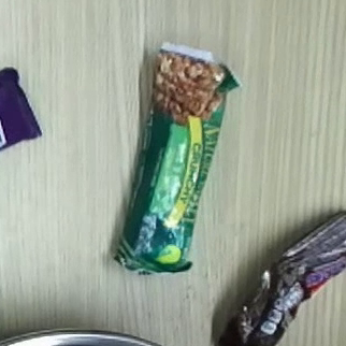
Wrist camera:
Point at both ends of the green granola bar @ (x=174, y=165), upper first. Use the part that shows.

(x=200, y=47) and (x=150, y=275)

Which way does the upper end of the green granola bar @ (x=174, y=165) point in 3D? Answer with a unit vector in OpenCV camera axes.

[0.17, -0.98, 0.11]

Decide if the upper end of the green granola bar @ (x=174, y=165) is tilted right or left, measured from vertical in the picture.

right

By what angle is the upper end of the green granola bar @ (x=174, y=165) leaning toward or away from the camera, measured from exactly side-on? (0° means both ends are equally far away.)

7 degrees away from the camera

